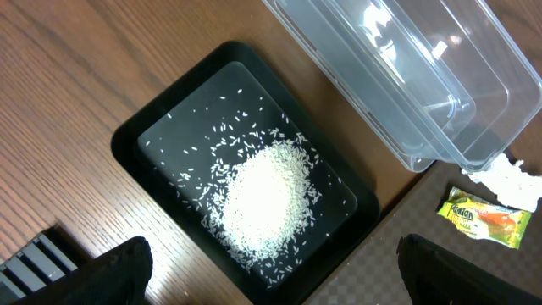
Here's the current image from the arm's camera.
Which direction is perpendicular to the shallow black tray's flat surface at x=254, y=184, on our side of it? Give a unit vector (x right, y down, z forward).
(0.15, -0.02, -0.99)

